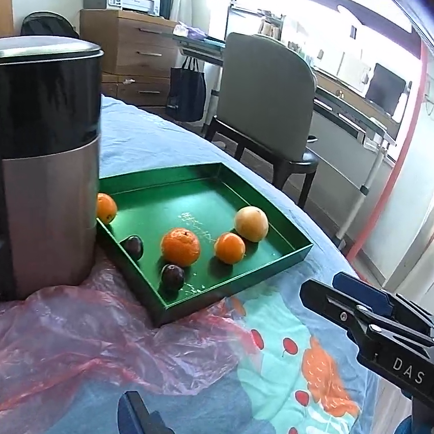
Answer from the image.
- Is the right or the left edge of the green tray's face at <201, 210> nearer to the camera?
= Left.
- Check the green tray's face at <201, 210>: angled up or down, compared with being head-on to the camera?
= Up.
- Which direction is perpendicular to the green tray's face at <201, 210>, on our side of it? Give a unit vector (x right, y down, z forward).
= (0.34, -0.78, -0.52)
